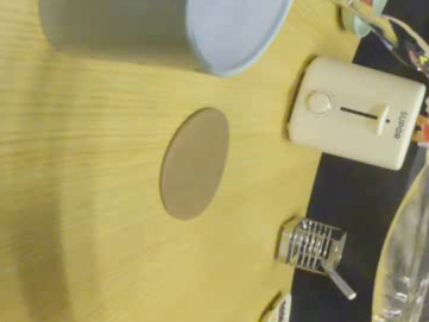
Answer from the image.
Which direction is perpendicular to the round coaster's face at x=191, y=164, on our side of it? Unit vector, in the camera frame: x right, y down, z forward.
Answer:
x=0.84, y=0.25, z=-0.49
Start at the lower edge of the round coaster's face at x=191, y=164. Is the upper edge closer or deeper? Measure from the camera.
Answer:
closer
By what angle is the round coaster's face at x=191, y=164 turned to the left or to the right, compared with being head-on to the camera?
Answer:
57 degrees right
